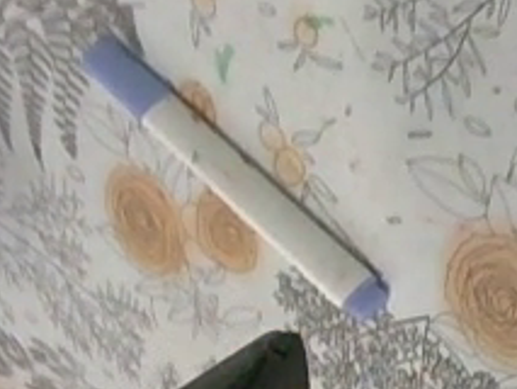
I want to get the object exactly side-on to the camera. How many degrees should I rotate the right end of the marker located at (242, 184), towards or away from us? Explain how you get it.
Ends: right (382, 315); left (93, 45)
Axis, left to right (right, down, forward): (0.65, 0.62, -0.44)
Result: Turn it away from us by 28°

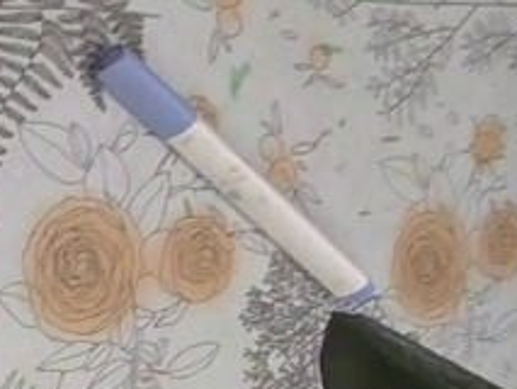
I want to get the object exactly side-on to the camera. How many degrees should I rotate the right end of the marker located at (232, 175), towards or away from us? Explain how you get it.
Ends: right (367, 302); left (101, 53)
Axis, left to right (right, down, forward): (0.60, 0.58, 0.55)
Result: Turn it towards us by 33°

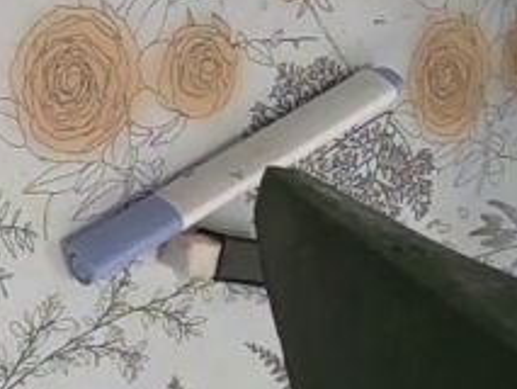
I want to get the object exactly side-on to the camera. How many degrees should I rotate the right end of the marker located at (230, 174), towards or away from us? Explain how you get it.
Ends: right (398, 73); left (70, 269)
Axis, left to right (right, down, forward): (0.69, -0.45, 0.57)
Result: Turn it towards us by 35°

